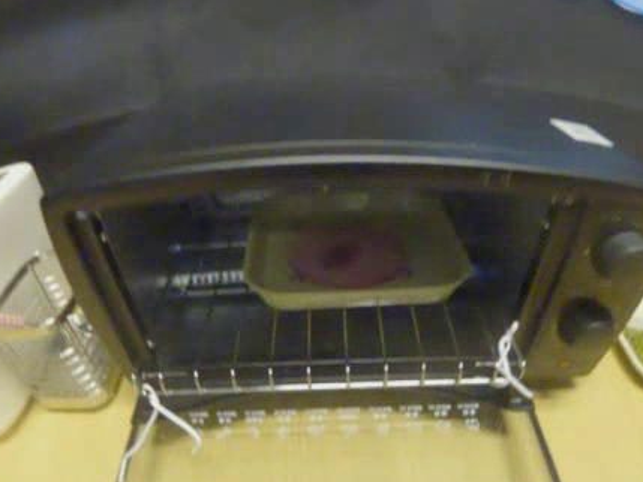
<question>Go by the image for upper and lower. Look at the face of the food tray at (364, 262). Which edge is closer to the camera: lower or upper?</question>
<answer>lower</answer>
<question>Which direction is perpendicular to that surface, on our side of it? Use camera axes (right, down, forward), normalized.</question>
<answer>x=-0.07, y=-0.80, z=-0.59</answer>
